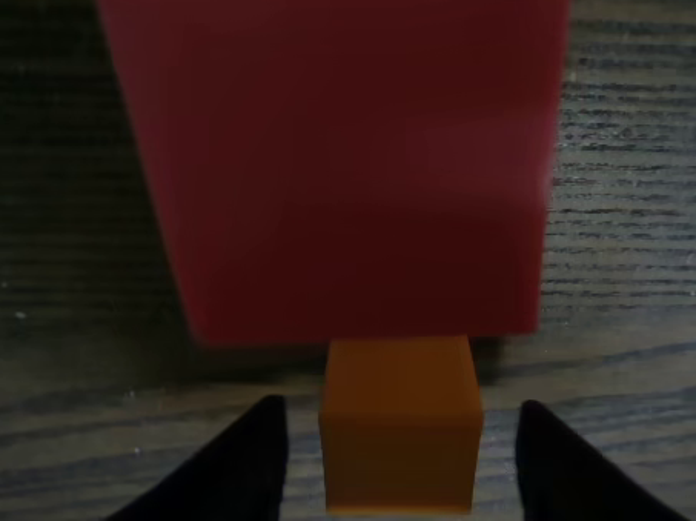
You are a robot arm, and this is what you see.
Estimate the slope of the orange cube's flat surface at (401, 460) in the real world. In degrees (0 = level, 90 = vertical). 5°
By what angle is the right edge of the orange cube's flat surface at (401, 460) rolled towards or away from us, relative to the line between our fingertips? away by 3°
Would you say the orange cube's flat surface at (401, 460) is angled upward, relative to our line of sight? no
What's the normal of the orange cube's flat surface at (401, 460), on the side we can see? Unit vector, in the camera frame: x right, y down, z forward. (-0.10, 0.41, -0.91)
